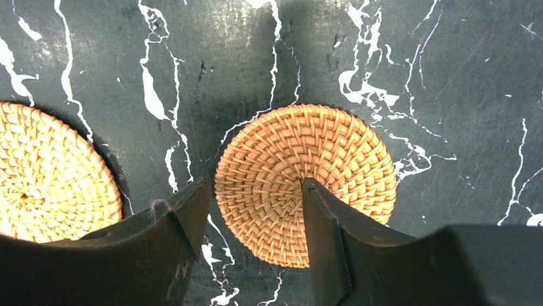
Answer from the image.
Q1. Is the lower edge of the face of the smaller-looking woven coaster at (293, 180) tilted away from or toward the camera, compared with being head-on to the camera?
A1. away

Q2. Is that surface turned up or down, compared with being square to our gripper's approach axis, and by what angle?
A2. 32 degrees up

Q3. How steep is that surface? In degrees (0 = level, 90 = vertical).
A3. 3 degrees

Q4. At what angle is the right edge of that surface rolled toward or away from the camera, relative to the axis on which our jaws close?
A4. 5 degrees toward

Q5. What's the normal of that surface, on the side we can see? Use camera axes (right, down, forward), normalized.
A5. x=-0.06, y=0.32, z=-0.94

